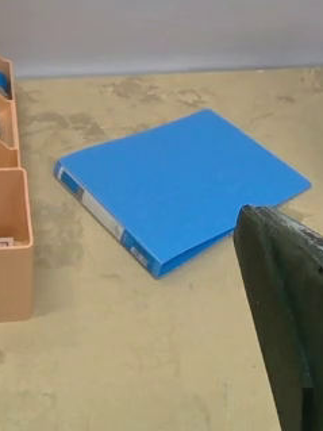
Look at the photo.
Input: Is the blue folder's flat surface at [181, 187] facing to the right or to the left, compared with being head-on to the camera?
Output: to the right
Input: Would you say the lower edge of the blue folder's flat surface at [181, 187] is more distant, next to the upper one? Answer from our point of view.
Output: no
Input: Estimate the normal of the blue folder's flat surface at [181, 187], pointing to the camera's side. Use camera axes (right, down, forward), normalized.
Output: x=0.20, y=-0.72, z=-0.67
